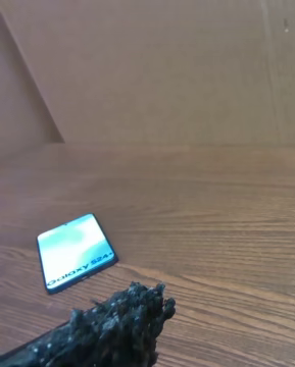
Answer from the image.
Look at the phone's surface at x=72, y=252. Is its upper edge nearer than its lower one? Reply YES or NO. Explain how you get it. Normal (right, down, forward): (-0.36, -0.85, -0.39)
Result: NO
